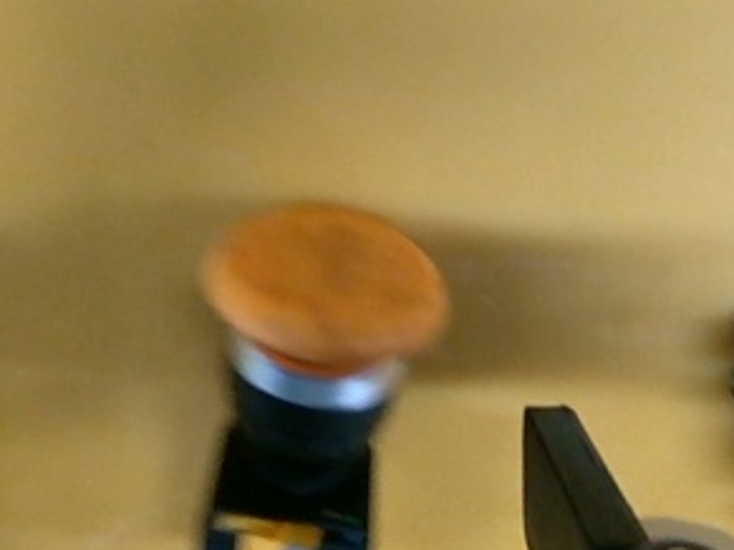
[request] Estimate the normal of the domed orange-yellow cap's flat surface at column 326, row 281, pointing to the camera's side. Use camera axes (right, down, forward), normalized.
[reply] [0.13, -0.71, -0.69]
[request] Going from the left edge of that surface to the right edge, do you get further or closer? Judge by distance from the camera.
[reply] Further
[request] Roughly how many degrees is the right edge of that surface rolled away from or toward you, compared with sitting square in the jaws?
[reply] Away by 6°
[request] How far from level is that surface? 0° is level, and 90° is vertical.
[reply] 79°
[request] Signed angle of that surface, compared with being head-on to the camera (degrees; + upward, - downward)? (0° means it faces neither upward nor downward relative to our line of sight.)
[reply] 45
